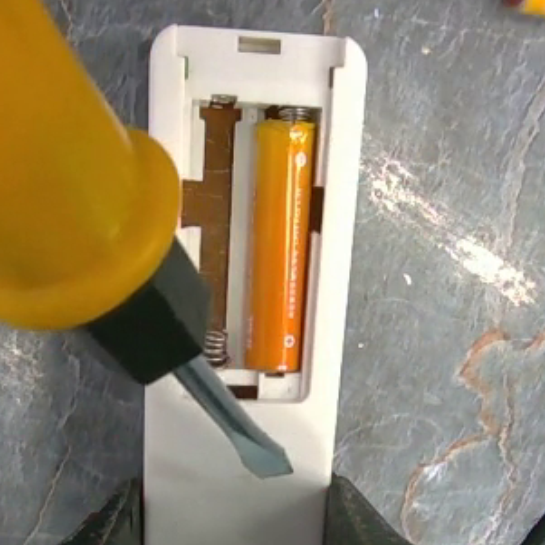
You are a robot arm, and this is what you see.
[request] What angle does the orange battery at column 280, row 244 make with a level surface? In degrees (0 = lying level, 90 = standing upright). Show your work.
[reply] Ends: lower column 273, row 372; upper column 288, row 106
Axis, upper to lower (right, down, forward): (-0.06, 1.00, 0.06)
Up: (0.17, 0.09, -0.98)
Result: 1 degree
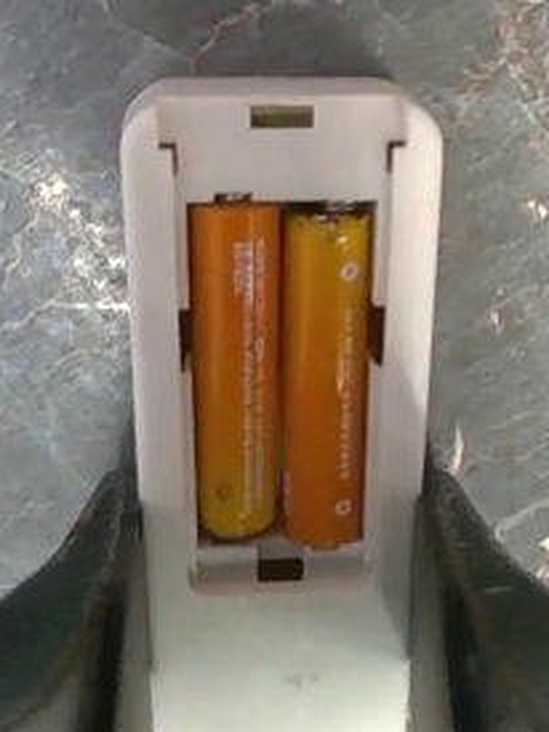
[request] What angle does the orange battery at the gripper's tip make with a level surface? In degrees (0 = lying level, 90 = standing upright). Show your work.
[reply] Ends: lower column 233, row 538; upper column 239, row 203
Axis, upper to lower (right, down, forward): (-0.03, 0.92, 0.38)
Up: (-0.03, 0.38, -0.92)
Result: 0 degrees
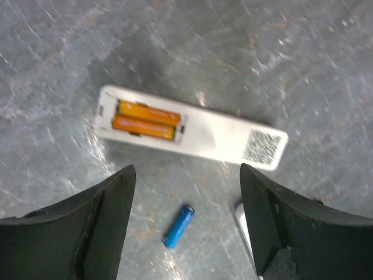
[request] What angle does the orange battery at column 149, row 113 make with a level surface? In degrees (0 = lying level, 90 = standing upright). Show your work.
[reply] Ends: left column 118, row 105; right column 179, row 121
Axis, right to left (right, down, forward): (-0.94, -0.23, -0.25)
Up: (0.20, 0.29, -0.94)
Result: 1 degree
